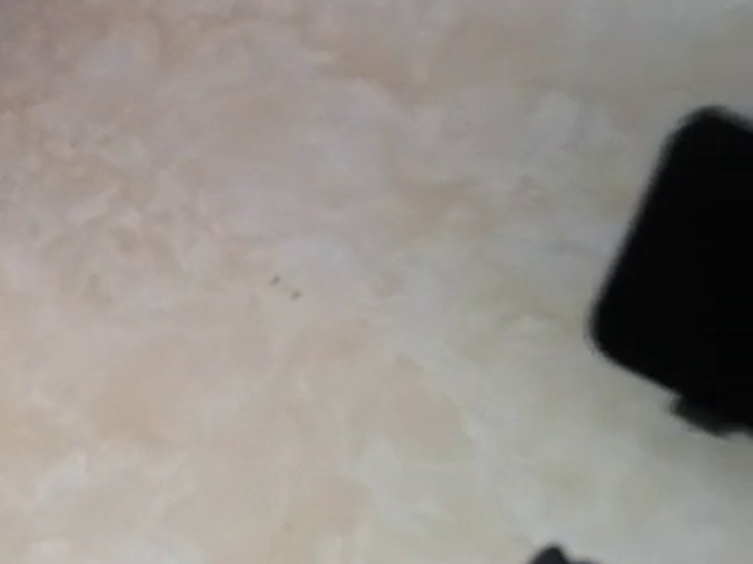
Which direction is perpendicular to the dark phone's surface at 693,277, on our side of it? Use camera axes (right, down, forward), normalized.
[-0.37, 0.29, -0.88]
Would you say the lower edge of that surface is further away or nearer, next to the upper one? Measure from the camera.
Further away.
